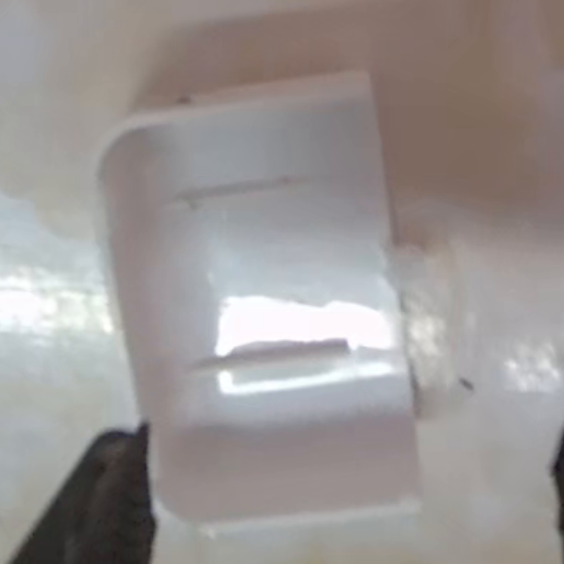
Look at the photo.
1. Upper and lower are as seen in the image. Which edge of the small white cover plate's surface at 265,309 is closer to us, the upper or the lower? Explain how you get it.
Normal (right, down, forward): x=-0.10, y=0.47, z=-0.88
Result: The upper edge
